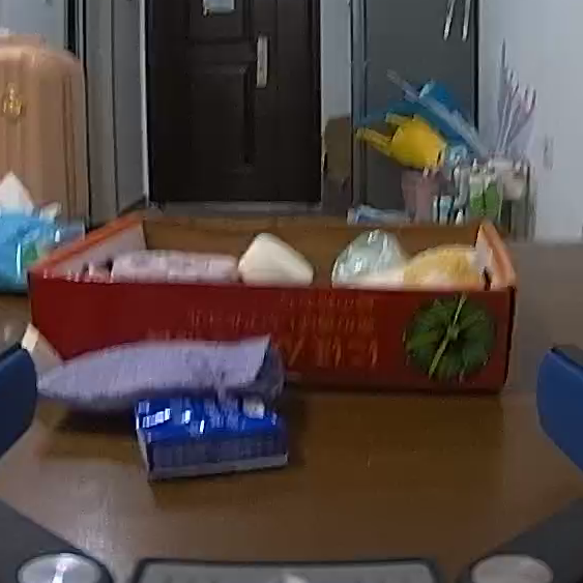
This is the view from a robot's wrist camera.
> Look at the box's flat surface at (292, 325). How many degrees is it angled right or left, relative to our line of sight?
Left by 10°.
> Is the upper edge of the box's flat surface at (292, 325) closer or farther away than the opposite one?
Closer.
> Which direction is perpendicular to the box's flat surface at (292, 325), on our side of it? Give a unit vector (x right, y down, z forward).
(-0.16, 0.30, -0.94)
